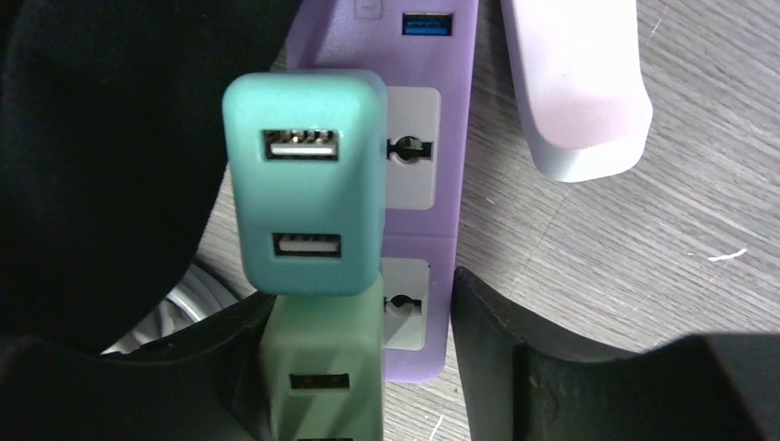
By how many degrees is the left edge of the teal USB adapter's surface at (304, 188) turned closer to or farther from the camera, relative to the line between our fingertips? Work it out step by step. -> Normal (right, down, forward): x=0.03, y=0.38, z=-0.92
Line between the fingertips: x=1.00, y=0.00, z=0.02
Result: 1 deg closer
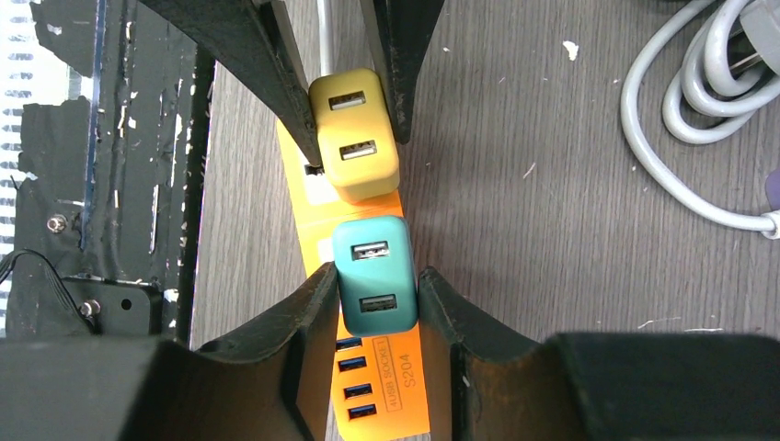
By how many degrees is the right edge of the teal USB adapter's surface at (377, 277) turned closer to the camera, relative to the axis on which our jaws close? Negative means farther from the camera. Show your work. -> Normal (right, down, forward): x=-0.06, y=-0.05, z=-1.00
Line between the fingertips: x=1.00, y=0.00, z=0.02
Result: 4
